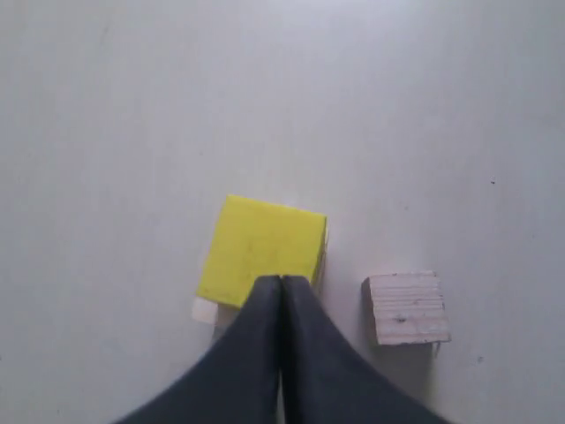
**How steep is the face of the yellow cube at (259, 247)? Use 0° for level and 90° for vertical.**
2 deg

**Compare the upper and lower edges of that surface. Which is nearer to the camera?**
the lower edge

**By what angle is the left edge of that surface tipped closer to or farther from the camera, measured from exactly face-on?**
8 deg farther from the camera

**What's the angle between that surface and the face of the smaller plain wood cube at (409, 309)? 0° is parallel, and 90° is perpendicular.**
2 deg

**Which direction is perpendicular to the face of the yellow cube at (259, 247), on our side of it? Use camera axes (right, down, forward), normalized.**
[-0.08, -0.26, -0.96]

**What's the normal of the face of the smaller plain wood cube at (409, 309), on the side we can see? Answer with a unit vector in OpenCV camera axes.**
[-0.05, -0.27, -0.96]

